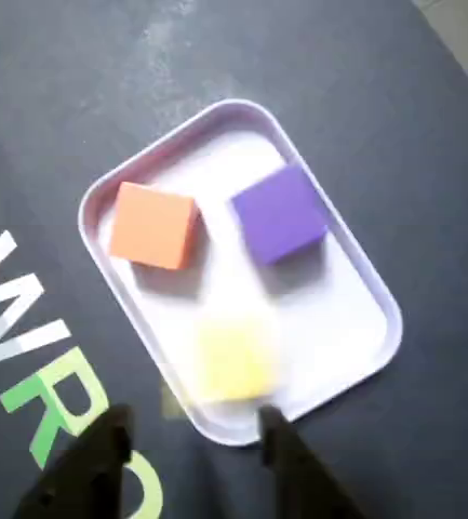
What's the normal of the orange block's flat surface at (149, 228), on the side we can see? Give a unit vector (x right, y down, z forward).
x=0.01, y=-0.01, z=-1.00

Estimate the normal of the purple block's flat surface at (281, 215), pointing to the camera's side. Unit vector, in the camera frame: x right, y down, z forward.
x=-0.07, y=-0.02, z=-1.00

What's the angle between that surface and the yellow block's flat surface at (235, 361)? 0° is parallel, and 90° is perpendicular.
3 deg

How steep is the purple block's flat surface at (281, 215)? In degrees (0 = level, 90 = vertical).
4 deg

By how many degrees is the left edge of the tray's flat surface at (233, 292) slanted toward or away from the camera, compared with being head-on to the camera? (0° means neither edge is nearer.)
Away by 1 deg

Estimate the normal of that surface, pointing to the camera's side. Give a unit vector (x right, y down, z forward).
x=-0.01, y=-0.01, z=-1.00

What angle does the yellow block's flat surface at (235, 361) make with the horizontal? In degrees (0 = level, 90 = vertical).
1 deg

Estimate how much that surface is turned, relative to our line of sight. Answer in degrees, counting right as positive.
-1

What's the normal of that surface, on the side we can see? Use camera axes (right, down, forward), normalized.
x=-0.02, y=0.00, z=-1.00

